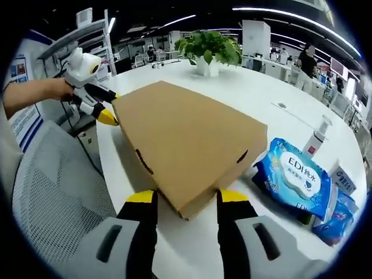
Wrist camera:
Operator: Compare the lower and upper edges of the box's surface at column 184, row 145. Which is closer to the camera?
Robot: The lower edge.
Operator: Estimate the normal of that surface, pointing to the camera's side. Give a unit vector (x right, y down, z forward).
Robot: [-0.09, -0.70, -0.71]
